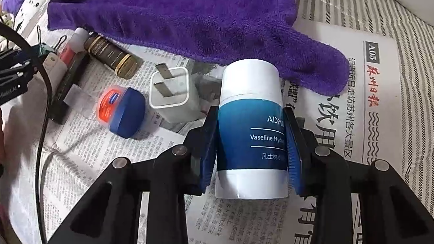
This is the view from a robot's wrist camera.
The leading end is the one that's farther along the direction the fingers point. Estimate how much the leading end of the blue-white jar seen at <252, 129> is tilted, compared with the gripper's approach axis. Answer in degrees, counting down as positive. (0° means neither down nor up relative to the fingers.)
-41
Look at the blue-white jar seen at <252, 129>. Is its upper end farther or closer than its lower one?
Farther
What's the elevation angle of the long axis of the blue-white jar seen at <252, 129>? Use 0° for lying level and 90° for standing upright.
2 deg
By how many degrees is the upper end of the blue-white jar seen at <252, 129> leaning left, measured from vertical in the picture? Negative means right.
0
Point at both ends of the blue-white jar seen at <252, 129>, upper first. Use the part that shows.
<251, 59> and <252, 199>
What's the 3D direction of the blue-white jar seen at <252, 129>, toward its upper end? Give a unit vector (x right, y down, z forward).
x=0.07, y=-0.96, z=0.28
